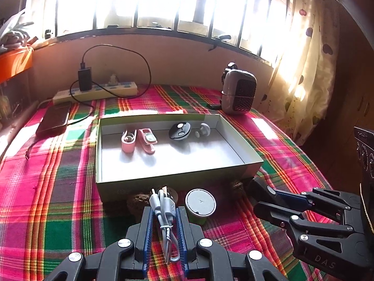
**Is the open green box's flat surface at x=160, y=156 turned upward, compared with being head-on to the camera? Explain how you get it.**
Normal (right, down, forward): (0.21, -0.80, -0.56)
Result: yes

